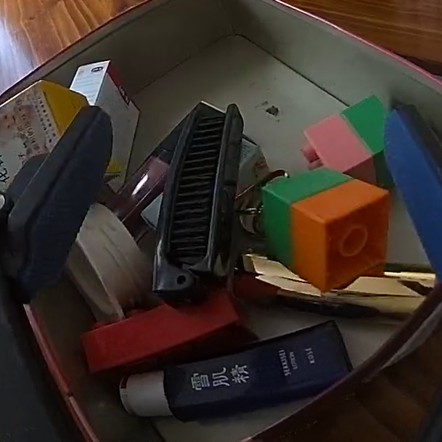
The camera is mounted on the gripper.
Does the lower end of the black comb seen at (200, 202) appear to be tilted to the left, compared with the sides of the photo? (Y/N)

Y

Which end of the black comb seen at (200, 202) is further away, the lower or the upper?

upper

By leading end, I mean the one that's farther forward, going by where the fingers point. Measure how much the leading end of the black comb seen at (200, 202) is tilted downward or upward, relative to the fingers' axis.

up by 13 deg

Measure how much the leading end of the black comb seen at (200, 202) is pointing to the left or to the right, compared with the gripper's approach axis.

right by 3 deg

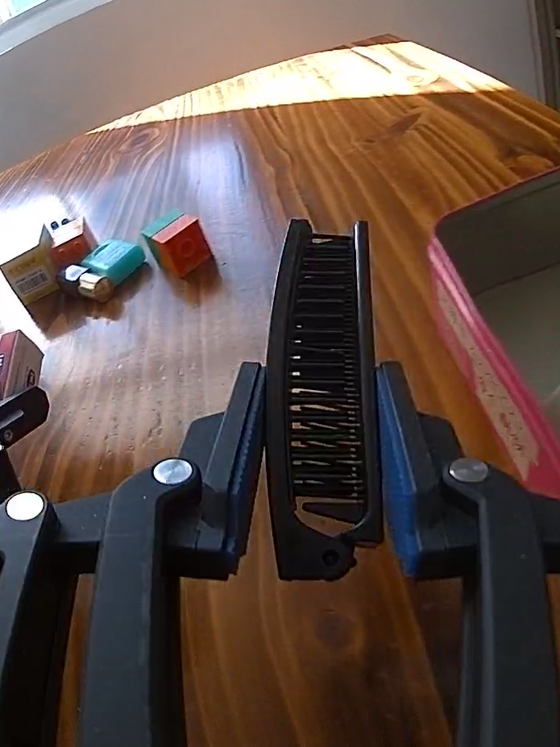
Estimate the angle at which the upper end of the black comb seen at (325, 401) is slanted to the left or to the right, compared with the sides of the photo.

left by 1 deg

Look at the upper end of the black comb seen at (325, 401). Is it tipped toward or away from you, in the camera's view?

away

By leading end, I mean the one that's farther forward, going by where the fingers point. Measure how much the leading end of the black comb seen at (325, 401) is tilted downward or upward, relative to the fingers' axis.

up by 36 deg

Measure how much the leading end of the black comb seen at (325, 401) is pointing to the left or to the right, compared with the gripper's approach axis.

0 deg

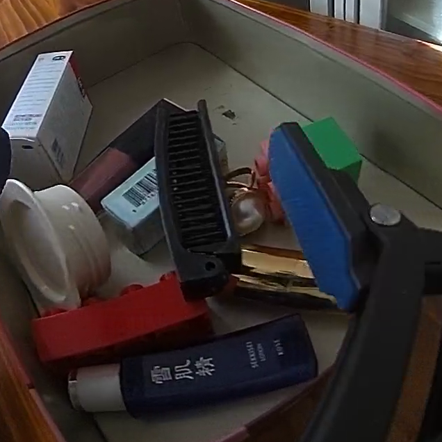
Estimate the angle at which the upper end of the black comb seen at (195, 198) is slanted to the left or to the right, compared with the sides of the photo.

left by 11 deg

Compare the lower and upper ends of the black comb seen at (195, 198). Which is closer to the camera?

lower

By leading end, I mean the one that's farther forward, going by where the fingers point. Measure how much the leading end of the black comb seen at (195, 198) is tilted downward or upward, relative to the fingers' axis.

up by 9 deg

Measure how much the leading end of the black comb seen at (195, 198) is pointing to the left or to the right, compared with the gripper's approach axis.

left by 2 deg

